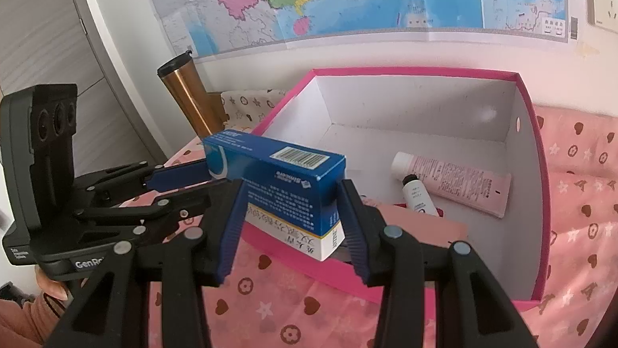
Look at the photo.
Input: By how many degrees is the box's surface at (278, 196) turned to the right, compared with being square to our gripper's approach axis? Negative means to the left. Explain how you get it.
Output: Normal (right, down, forward): (-0.59, 0.41, -0.70)
Fingers: (-0.07, -0.44, 0.89)
Result: -40
